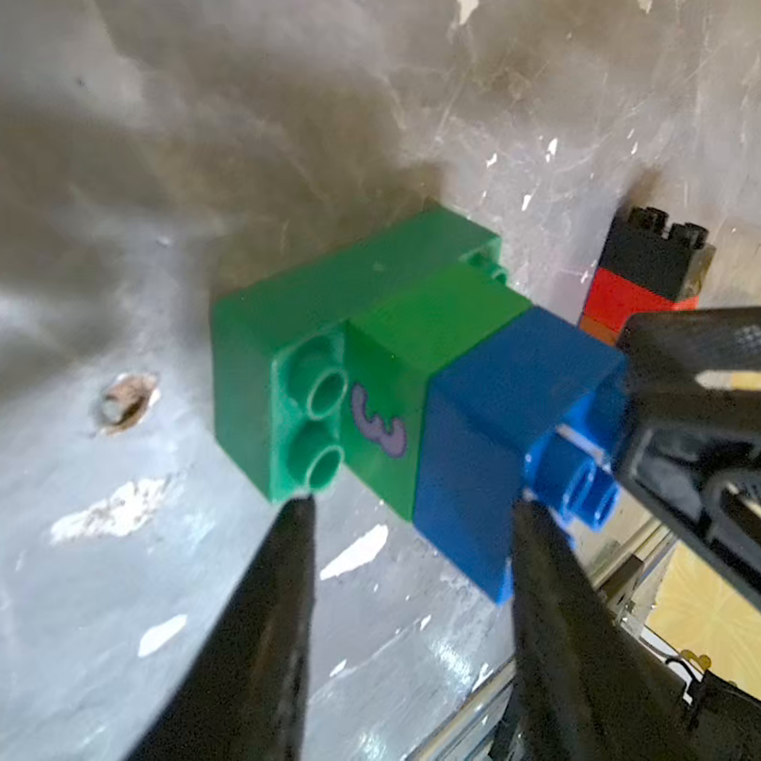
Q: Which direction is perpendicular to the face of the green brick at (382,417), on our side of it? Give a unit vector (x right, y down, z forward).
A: x=-0.66, y=0.45, z=-0.60
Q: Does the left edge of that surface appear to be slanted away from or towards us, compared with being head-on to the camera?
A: away
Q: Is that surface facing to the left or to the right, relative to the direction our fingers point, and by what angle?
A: 40 degrees left
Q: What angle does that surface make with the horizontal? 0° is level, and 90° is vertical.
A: 86 degrees
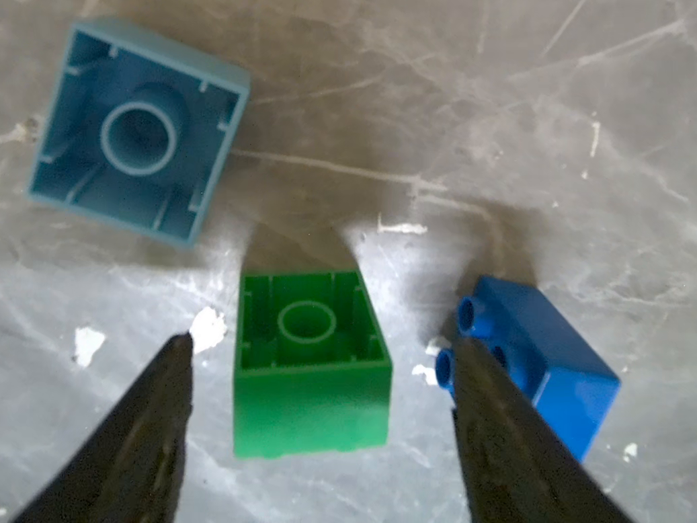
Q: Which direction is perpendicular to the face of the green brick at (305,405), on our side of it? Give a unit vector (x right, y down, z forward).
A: x=0.18, y=0.49, z=-0.86
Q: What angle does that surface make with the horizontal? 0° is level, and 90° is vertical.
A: 2 degrees
